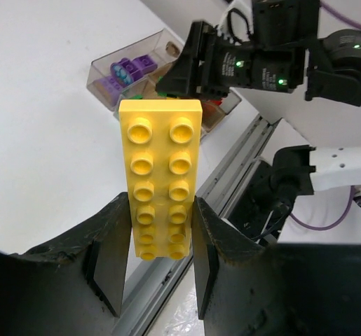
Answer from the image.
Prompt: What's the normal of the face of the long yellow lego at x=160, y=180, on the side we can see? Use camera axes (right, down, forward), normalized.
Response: (0.06, 0.59, -0.81)

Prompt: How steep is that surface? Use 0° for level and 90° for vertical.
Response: 68 deg

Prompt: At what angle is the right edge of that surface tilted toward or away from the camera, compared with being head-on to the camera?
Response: 0 deg

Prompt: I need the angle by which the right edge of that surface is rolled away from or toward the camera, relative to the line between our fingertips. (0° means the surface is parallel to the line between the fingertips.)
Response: Away by 3 deg

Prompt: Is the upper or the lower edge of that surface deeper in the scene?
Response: Lower

